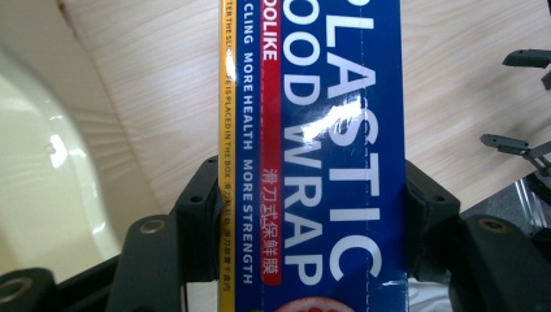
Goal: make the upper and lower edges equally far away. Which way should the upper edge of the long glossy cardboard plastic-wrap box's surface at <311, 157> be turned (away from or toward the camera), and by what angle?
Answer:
turn it toward the camera by 5 degrees
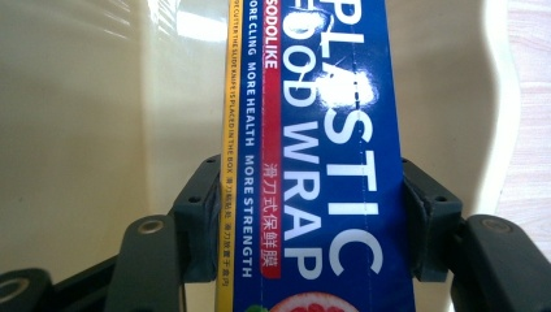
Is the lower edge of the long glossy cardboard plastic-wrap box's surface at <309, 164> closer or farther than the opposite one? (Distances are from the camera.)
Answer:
closer
